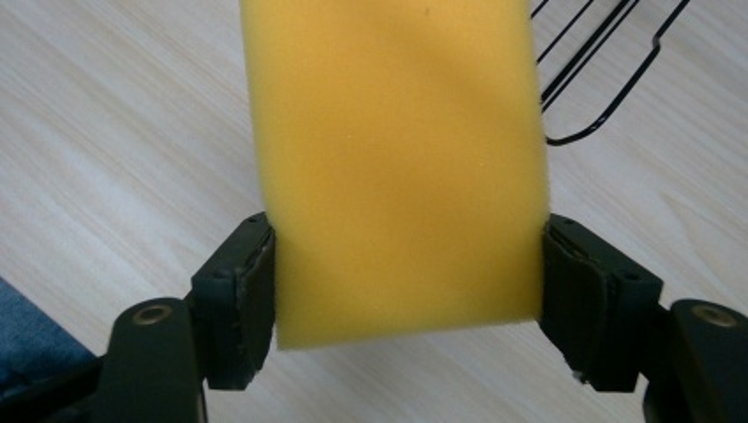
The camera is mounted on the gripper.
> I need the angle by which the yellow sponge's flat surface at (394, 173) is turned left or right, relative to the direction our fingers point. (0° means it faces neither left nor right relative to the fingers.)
right by 1°
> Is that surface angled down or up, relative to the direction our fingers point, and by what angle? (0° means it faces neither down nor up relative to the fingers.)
up by 17°
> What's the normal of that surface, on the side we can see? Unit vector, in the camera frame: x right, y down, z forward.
(0.02, 0.02, -1.00)
